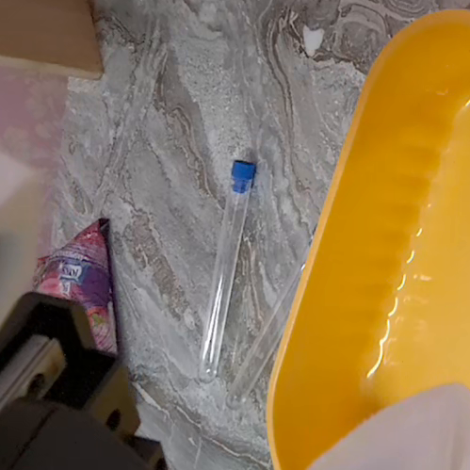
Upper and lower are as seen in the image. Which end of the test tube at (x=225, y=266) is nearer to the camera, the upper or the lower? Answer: upper
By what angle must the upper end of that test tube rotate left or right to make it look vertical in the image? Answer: turn it 10 degrees left
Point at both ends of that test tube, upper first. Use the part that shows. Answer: (x=244, y=160) and (x=205, y=378)
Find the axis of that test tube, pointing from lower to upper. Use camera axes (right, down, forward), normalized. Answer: (0.17, -0.96, -0.21)
